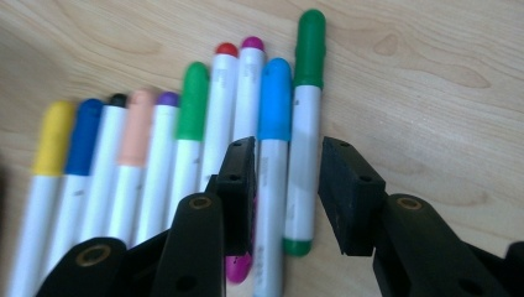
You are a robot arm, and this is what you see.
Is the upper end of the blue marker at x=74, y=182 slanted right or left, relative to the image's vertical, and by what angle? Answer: Right by 12 degrees
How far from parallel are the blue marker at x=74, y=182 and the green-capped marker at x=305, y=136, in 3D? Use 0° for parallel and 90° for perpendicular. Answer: 5 degrees
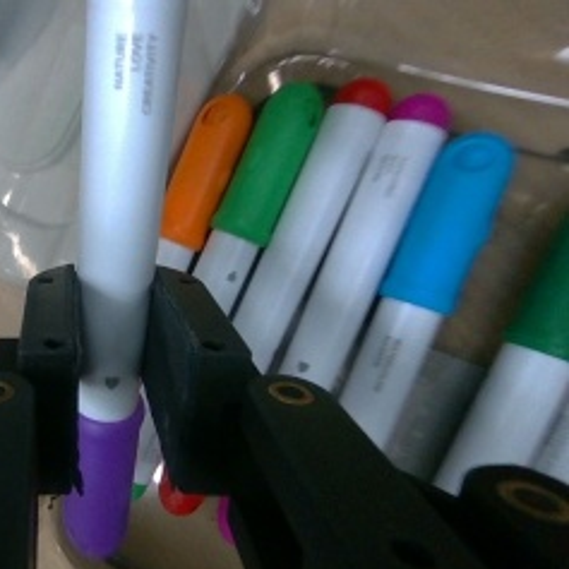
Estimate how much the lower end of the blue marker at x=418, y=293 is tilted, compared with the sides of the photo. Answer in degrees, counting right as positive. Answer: -24
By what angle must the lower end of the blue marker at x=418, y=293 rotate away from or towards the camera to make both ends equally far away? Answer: Turn it away from the camera by 6 degrees
